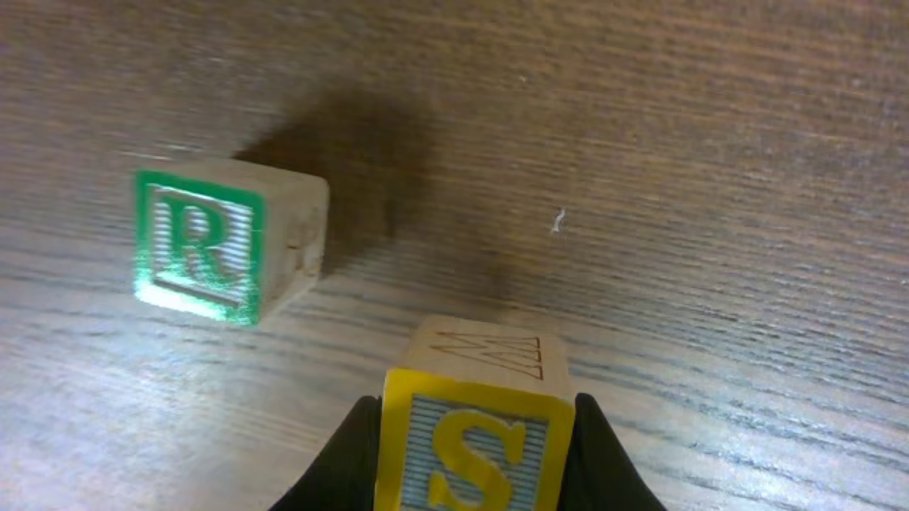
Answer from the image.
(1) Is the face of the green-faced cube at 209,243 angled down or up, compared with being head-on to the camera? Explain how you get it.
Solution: Normal (right, down, forward): [-0.14, 0.26, -0.95]
Result: down
